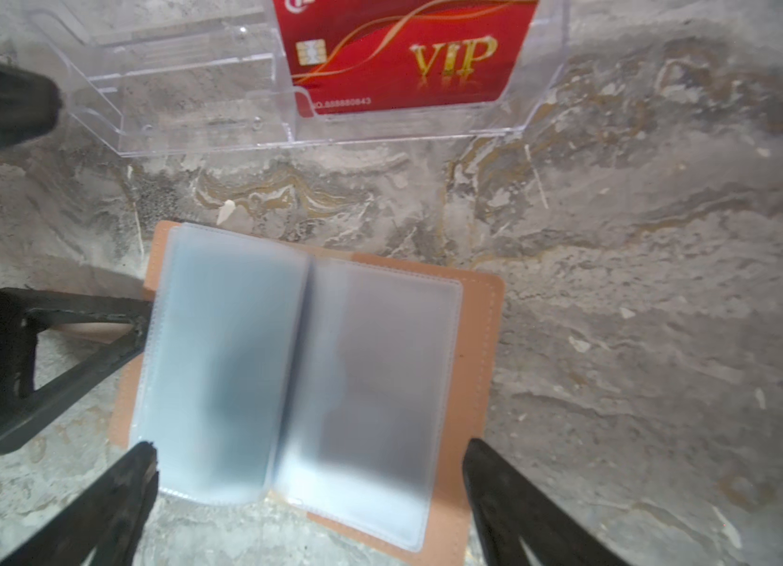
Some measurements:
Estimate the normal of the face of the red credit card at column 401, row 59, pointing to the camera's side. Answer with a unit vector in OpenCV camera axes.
[-0.02, 0.92, -0.39]
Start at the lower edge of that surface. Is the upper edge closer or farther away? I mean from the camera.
closer
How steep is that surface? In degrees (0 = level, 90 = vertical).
72 degrees
